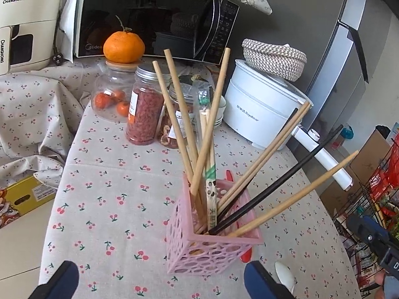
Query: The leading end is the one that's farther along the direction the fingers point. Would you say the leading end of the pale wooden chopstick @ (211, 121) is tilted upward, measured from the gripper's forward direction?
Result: No
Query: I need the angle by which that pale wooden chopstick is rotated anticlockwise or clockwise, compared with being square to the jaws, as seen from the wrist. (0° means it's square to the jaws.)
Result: Clockwise by 10 degrees
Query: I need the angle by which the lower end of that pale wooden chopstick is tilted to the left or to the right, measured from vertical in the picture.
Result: Left by 13 degrees
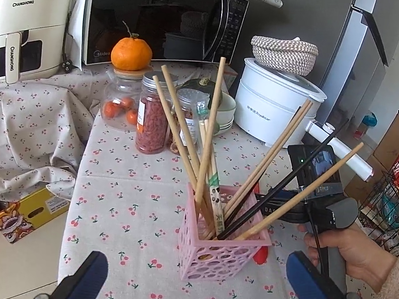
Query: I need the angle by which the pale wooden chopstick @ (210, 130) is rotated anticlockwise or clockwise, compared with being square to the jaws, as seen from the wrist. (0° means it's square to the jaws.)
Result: Clockwise by 8 degrees
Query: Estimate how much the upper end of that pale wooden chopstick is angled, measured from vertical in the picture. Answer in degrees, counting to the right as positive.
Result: 10
